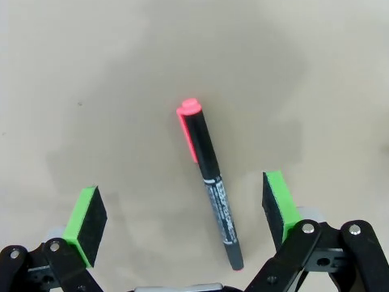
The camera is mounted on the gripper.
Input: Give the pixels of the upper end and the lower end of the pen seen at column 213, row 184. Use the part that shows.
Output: column 186, row 100 and column 240, row 269
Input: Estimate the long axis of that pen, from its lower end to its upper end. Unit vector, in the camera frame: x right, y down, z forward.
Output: x=-0.29, y=-0.85, z=-0.43
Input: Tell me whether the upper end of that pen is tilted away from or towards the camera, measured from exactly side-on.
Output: Towards
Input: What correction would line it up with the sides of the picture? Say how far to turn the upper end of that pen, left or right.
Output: Turn it 18 degrees right
